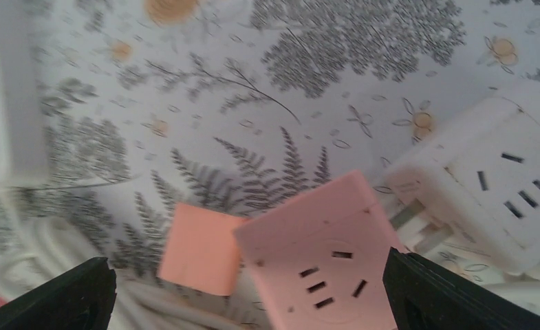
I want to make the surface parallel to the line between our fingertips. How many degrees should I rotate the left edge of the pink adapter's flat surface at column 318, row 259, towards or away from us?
Turn it towards us by 5 degrees
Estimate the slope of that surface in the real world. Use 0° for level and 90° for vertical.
4 degrees
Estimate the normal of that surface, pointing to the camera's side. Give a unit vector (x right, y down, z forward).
[-0.06, -0.08, -0.99]
